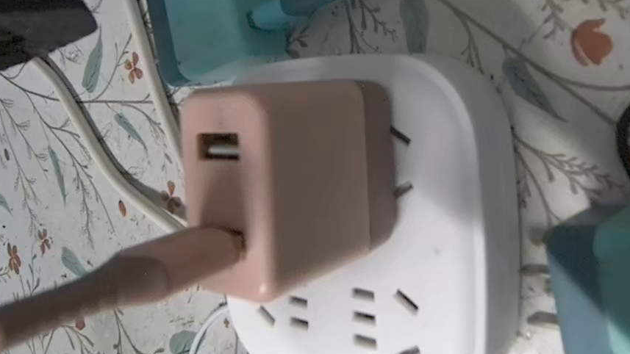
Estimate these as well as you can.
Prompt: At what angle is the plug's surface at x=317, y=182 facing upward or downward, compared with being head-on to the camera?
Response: down by 5 degrees

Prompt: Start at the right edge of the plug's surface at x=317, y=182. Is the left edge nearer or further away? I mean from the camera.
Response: nearer

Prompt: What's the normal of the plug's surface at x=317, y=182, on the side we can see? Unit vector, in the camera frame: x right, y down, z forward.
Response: x=0.76, y=0.05, z=-0.65

